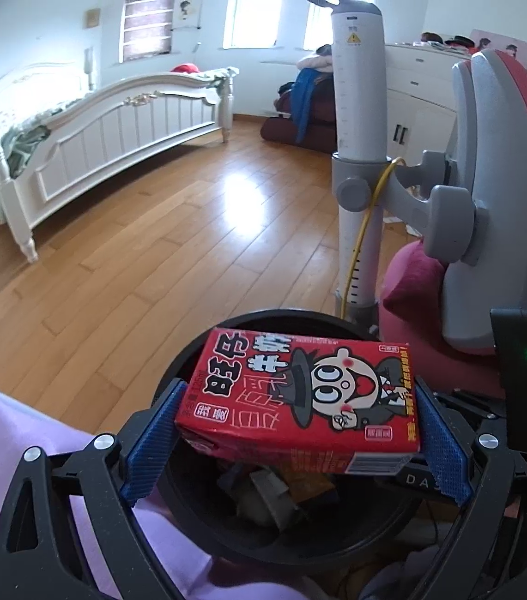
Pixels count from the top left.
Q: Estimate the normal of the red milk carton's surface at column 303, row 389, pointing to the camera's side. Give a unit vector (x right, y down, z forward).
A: x=-0.10, y=-0.68, z=-0.72
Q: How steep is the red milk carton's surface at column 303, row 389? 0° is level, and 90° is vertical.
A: 8 degrees.
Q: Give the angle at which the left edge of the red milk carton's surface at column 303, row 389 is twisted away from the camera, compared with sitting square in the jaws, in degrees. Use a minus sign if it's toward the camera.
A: 3
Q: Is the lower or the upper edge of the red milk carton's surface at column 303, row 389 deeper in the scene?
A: Upper.
